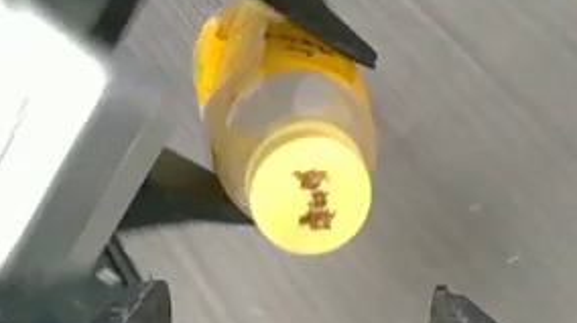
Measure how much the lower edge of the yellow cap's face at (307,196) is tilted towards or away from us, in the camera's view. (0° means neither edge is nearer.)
16 degrees away from us.
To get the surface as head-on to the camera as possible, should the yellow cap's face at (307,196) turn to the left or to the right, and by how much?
Turn it 5 degrees to the left.
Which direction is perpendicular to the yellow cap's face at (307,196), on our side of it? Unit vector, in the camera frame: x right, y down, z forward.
(0.06, 0.24, -0.97)
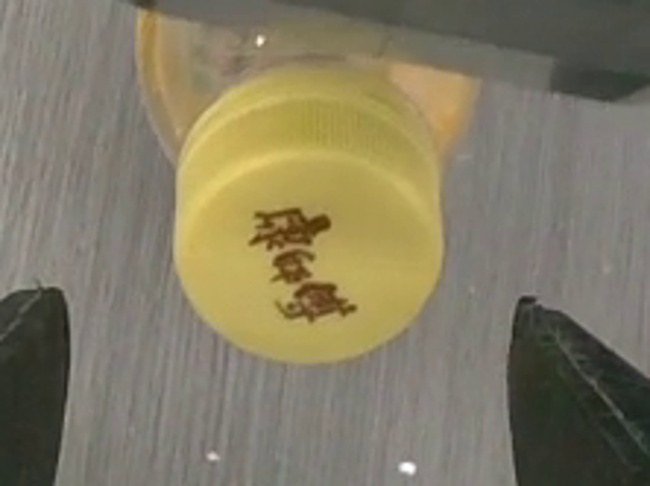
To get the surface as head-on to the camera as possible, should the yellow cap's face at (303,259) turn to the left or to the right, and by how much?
Turn it 1 degree to the right.
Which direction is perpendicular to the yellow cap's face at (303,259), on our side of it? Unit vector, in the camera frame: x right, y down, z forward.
(0.00, 0.58, -0.81)
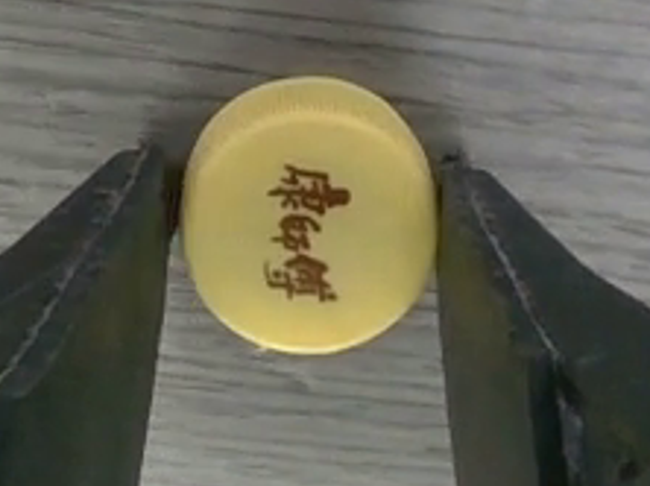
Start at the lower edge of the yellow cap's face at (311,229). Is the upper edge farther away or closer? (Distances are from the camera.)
Closer.
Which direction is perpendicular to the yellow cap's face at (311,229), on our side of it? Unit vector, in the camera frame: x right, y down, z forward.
(0.02, 0.36, -0.93)
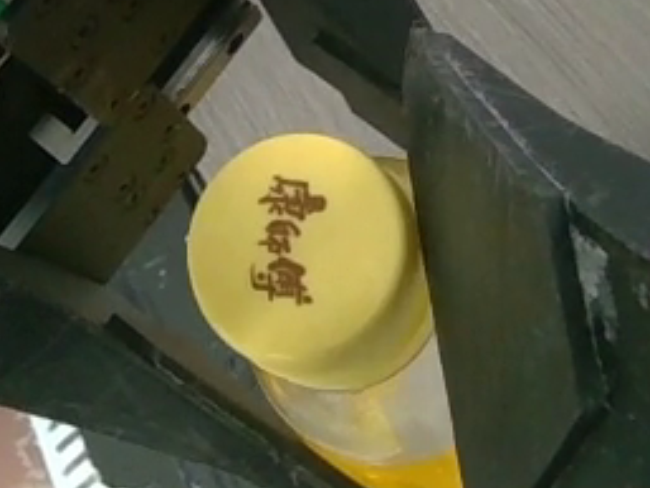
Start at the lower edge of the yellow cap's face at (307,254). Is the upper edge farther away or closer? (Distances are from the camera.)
Farther away.
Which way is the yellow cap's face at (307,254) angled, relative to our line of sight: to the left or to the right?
To the left.
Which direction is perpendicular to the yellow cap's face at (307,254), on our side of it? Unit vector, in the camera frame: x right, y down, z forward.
(-0.28, -0.20, -0.94)
